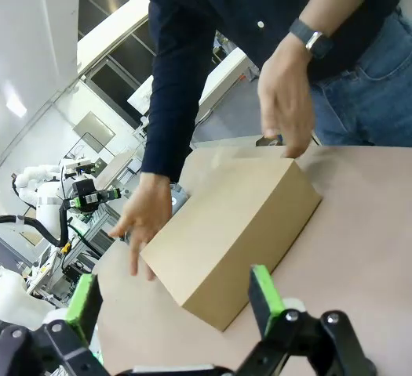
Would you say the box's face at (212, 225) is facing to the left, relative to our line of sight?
yes

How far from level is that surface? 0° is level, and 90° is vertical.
1°

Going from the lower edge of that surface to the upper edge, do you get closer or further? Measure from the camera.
further

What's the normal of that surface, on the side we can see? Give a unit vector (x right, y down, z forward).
[-0.65, -0.66, -0.38]

